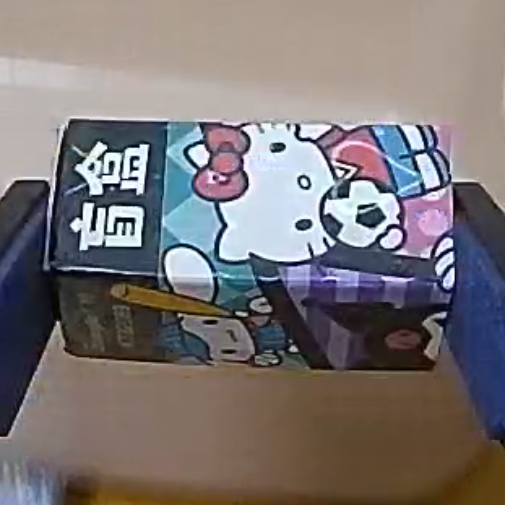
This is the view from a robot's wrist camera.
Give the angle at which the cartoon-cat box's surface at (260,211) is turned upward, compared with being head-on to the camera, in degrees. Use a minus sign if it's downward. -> 37
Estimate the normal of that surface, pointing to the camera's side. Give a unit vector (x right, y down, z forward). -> (0.01, -0.58, -0.81)
